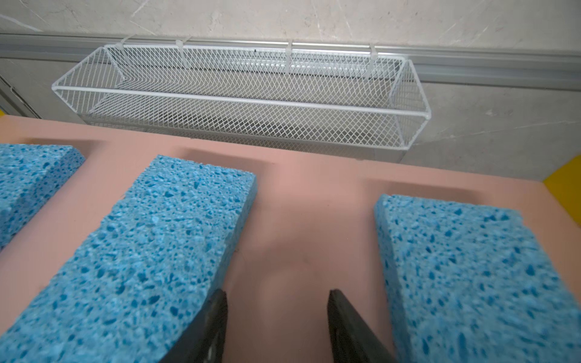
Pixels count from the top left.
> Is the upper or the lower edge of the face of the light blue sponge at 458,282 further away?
upper
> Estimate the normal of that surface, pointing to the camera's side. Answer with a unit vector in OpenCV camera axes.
[0.02, -0.65, -0.76]
